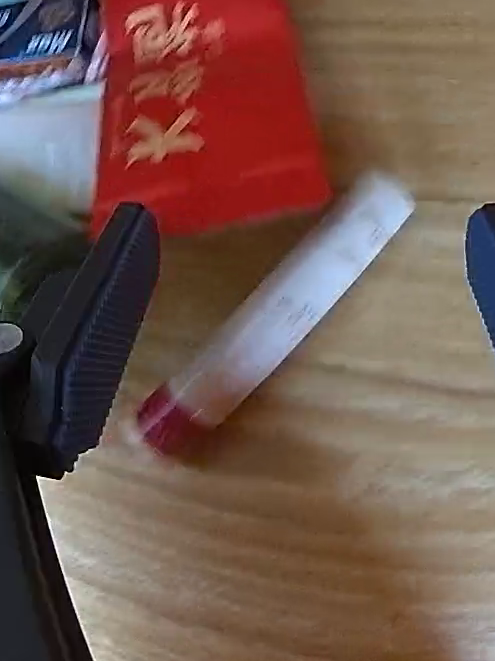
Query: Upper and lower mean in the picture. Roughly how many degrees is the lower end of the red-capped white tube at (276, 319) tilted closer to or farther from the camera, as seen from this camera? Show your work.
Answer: Ends: lower (148, 449); upper (398, 181)
Axis, upper to lower (right, down, forward): [-0.68, 0.73, -0.03]
Result: Closer by 4 deg.
